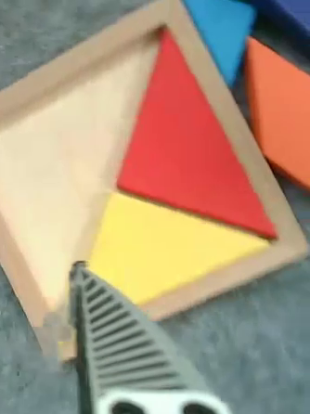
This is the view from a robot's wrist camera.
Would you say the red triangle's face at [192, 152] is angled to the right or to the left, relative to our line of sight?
Right.
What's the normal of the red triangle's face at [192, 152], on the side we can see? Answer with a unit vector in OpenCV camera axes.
x=0.16, y=0.01, z=-0.99
